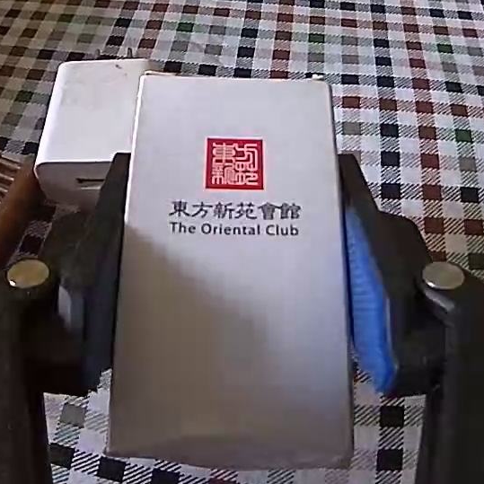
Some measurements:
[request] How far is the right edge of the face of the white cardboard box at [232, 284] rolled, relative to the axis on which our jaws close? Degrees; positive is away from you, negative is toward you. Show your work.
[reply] Normal (right, down, forward): [0.04, -0.27, -0.96]
Line between the fingertips: [1.00, 0.00, 0.02]
Result: 1
